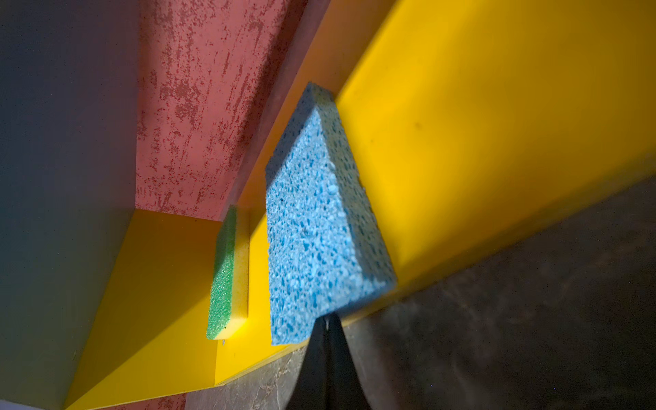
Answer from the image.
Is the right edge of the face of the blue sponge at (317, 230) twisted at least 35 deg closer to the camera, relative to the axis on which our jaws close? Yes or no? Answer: yes
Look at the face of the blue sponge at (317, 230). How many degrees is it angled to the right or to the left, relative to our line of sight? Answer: 58 deg left
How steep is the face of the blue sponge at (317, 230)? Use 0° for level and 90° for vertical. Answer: 1 deg
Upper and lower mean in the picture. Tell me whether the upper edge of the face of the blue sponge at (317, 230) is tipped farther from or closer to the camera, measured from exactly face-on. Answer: farther
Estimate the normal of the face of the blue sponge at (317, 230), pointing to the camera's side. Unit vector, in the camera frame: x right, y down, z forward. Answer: (-0.81, -0.19, -0.55)
